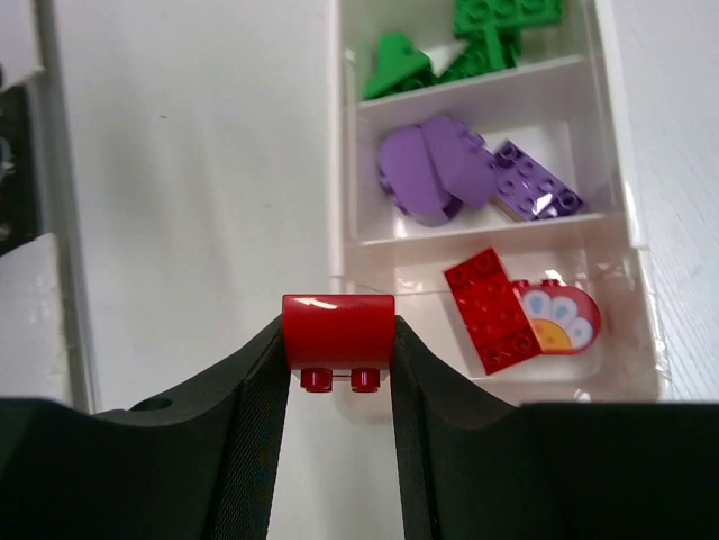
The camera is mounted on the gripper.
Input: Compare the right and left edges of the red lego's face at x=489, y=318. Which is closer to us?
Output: right
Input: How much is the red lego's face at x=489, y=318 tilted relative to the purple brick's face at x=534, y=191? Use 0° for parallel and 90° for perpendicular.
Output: 9°
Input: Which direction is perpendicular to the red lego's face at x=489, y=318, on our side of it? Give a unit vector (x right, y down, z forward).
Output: x=-0.43, y=-0.23, z=-0.87
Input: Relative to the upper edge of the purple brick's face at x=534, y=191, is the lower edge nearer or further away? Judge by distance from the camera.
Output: nearer
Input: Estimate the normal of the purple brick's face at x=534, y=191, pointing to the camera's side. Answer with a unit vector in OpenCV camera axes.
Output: x=-0.30, y=-0.21, z=-0.93
